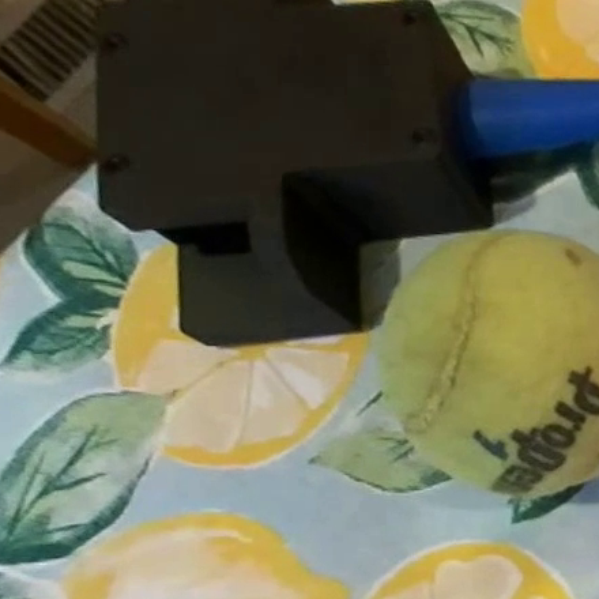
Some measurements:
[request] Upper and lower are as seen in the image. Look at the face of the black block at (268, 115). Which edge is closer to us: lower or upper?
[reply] lower
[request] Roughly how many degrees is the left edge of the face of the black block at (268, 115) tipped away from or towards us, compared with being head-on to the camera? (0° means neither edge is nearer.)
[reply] away by 29°
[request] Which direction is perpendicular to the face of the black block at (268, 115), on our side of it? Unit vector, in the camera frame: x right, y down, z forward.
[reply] [-0.43, -0.31, -0.85]
